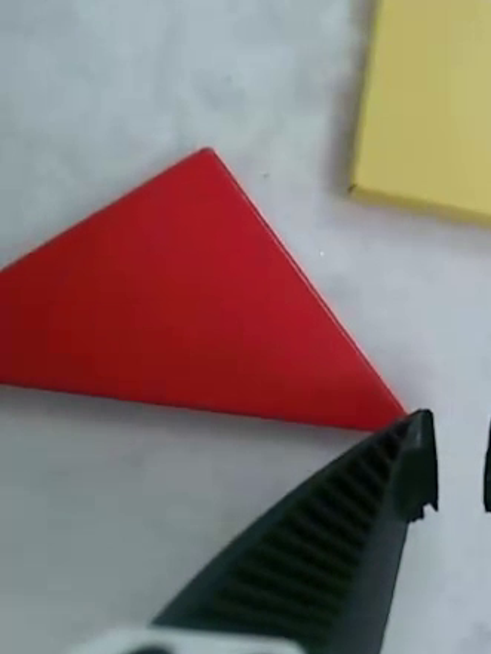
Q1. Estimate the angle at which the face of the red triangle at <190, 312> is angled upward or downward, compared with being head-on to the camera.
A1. Upward by 3°

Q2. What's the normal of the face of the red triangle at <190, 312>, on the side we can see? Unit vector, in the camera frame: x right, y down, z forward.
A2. [-0.03, -0.03, -1.00]

